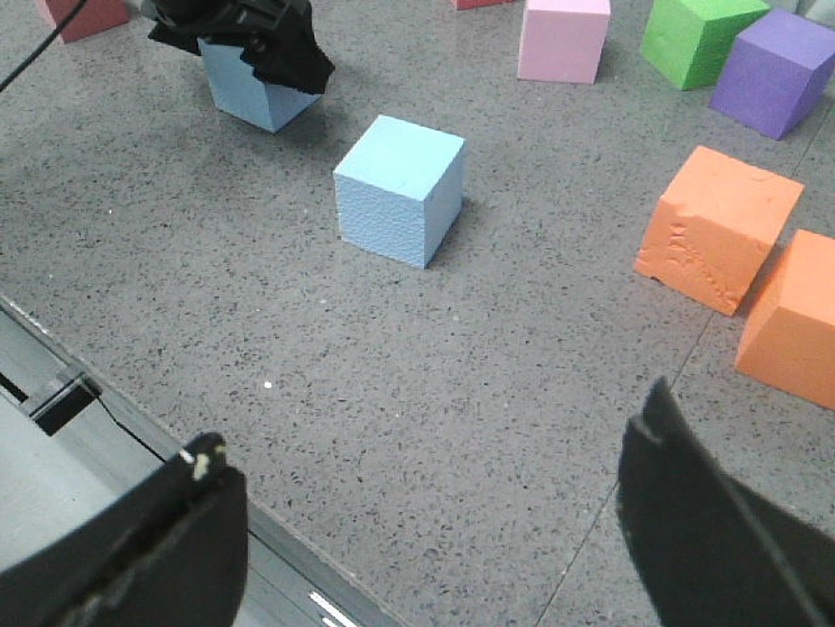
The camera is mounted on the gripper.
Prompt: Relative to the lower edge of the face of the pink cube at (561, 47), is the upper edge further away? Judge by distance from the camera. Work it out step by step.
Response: Normal (right, down, forward): x=-0.13, y=0.79, z=-0.60
Result: Nope

